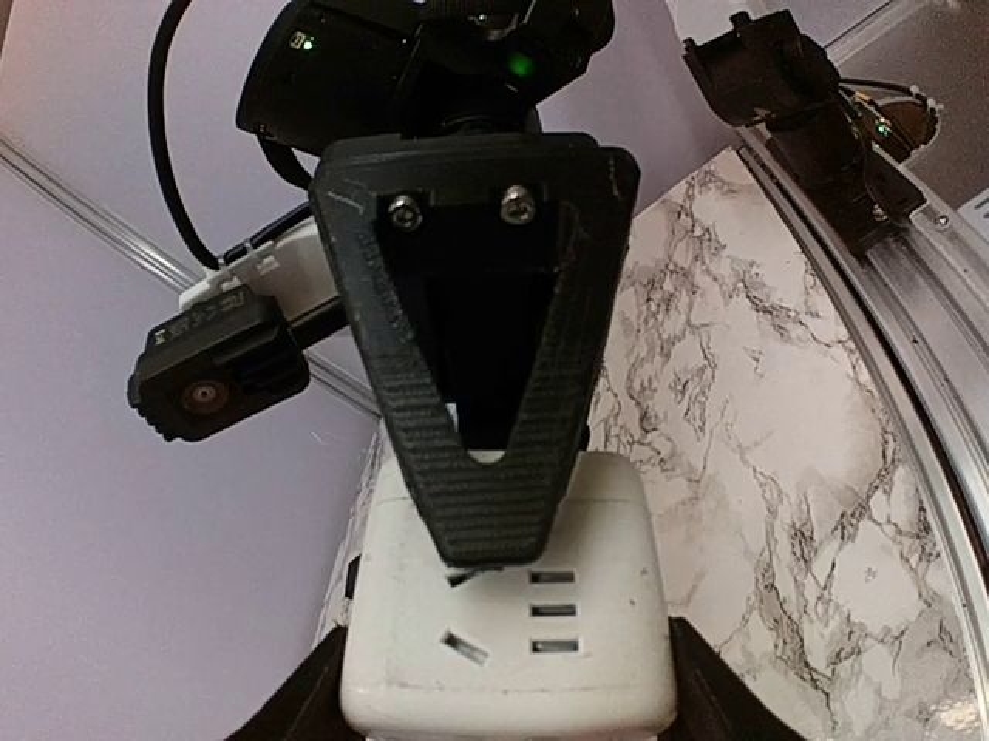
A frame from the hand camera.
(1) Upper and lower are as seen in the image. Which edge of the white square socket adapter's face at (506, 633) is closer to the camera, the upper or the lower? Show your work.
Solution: Normal (right, down, forward): (-0.02, -0.72, -0.70)
Result: lower
